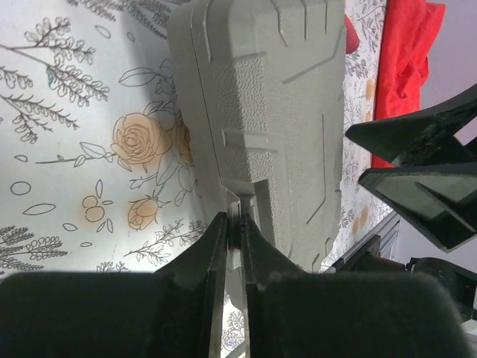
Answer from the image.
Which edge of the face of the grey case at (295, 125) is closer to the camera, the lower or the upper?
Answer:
Upper
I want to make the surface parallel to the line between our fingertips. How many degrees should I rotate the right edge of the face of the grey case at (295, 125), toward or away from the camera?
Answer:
Turn it 53° toward the camera
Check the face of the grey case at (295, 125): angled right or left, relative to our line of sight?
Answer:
Right
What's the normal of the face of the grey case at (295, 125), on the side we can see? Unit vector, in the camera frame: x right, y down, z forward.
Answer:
[0.80, 0.18, -0.57]
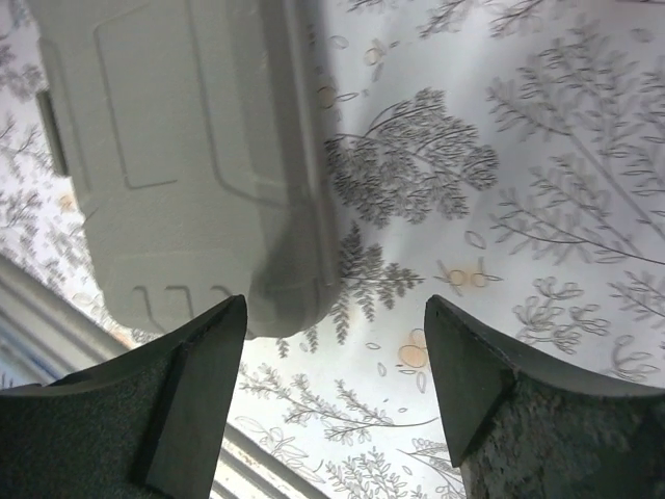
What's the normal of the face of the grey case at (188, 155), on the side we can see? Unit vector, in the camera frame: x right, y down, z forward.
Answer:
[-0.42, 0.21, -0.88]
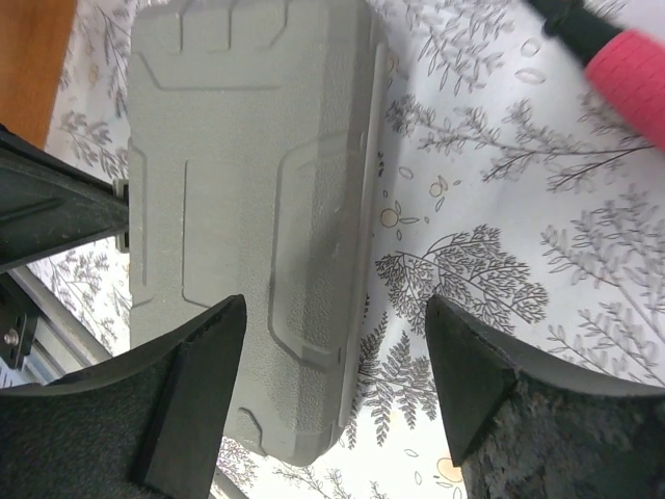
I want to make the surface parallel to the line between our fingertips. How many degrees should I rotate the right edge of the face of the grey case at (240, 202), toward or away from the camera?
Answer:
Turn it 26° away from the camera
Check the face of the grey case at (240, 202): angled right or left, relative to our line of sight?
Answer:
Left
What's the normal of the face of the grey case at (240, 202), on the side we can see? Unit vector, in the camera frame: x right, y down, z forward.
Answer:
[-0.45, 0.10, -0.89]
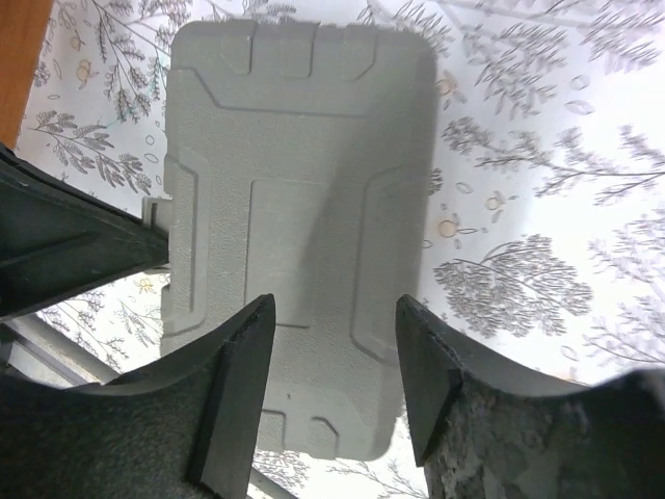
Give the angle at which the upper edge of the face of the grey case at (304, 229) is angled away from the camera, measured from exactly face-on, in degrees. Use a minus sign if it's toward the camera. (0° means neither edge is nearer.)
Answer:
-3
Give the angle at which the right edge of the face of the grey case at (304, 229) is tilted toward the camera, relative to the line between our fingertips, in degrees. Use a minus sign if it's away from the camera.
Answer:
6
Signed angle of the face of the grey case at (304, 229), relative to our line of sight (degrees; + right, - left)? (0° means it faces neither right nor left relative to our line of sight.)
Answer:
-11
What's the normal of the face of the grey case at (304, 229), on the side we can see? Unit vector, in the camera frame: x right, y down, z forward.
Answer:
[-0.12, 0.10, -0.99]
